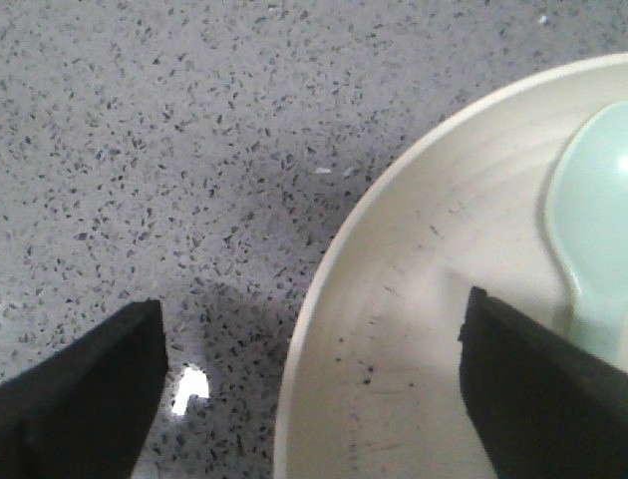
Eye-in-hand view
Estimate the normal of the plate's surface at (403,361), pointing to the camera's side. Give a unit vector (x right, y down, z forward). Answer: [-0.06, -0.19, -0.98]
